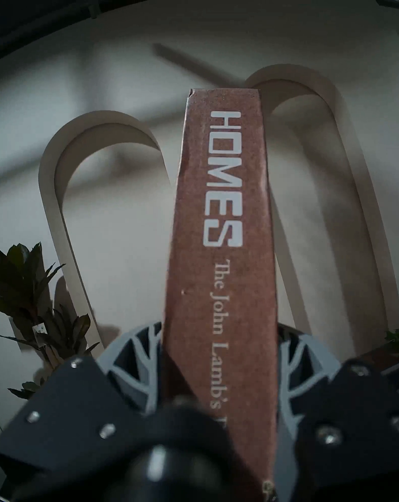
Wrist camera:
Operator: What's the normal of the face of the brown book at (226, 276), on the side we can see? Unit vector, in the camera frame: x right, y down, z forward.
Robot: x=-0.06, y=-0.37, z=-0.93
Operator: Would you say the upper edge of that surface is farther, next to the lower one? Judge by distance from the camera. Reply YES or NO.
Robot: YES
